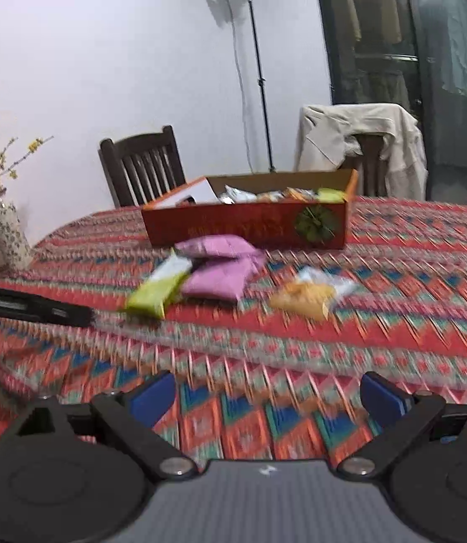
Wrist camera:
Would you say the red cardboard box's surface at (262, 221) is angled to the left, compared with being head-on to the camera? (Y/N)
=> Y
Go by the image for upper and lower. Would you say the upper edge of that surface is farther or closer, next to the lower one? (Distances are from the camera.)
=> closer
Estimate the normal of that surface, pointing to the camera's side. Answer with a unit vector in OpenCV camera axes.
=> x=-0.39, y=0.51, z=-0.77
